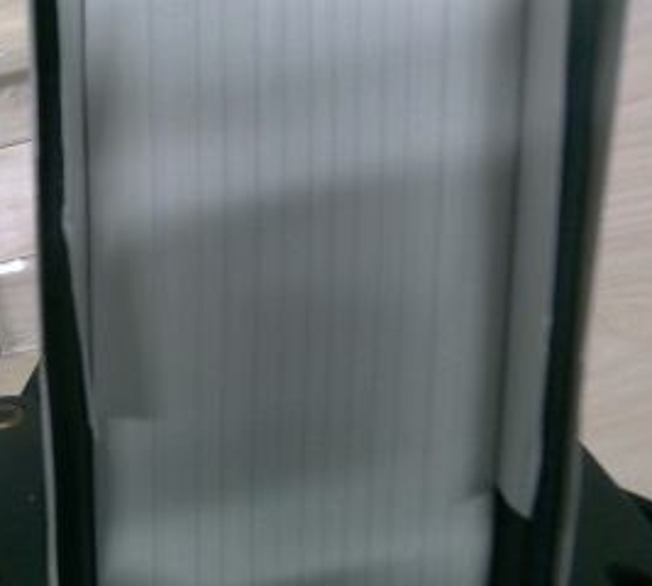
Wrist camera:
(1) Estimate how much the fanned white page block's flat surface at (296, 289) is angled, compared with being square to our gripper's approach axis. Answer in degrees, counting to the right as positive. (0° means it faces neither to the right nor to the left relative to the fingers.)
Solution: 0
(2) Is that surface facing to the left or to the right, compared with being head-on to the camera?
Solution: to the right
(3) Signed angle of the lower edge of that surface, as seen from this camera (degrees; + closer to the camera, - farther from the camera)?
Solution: -7
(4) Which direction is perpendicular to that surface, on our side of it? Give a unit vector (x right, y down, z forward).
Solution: (0.26, 0.12, -0.96)
